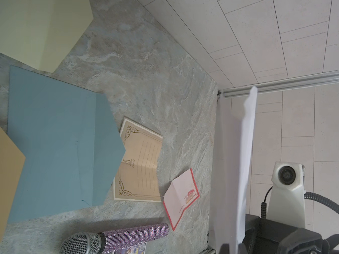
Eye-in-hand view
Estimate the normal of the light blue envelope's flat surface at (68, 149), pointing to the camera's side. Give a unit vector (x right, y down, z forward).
[0.71, -0.05, -0.71]
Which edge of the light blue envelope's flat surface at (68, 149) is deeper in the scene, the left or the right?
Right
